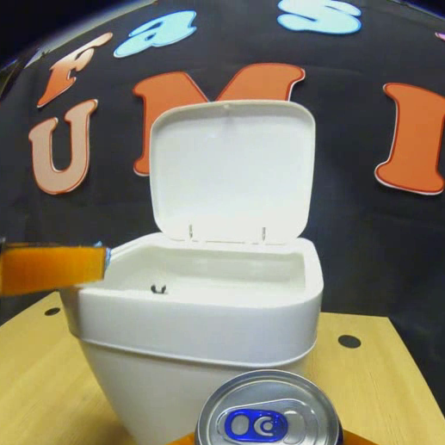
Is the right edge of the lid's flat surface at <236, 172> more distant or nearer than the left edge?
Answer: Nearer
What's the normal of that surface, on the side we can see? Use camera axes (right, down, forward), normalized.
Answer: (-0.30, 0.16, -0.94)
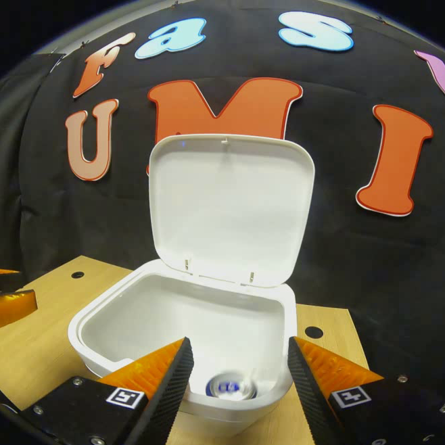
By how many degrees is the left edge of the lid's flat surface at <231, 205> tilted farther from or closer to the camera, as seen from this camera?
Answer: Farther by 16 degrees
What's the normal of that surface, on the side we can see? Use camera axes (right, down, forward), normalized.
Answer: (-0.31, 0.25, -0.92)
